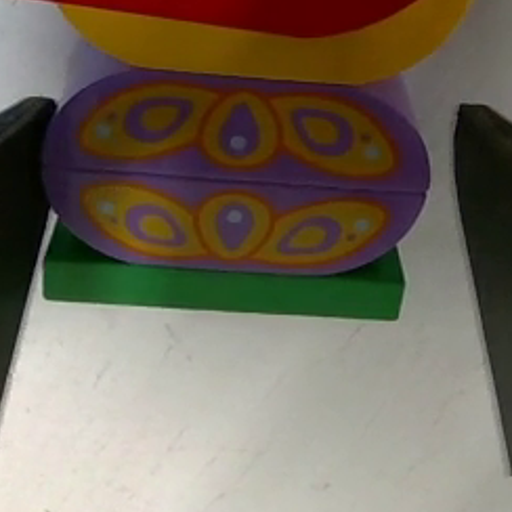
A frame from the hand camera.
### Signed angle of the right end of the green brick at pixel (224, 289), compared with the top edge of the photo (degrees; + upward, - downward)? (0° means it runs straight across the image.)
-3

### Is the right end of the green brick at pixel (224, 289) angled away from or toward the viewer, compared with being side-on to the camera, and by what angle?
Away from the viewer by 1°.

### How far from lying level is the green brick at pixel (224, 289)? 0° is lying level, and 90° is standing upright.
1°.

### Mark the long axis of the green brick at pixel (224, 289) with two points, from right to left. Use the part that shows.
(403, 299) and (42, 278)

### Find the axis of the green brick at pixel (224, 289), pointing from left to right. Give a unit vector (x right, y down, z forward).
[1.00, 0.06, 0.05]

